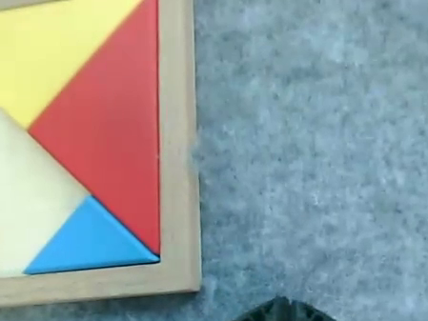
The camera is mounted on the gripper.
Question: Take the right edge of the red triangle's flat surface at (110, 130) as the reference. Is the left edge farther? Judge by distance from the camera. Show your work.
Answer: Normal (right, down, forward): x=-0.34, y=-0.28, z=-0.90
Result: Yep

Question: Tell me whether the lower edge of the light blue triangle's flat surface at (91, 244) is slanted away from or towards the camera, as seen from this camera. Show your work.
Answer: Normal (right, down, forward): x=-0.37, y=-0.30, z=-0.88
Result: Towards

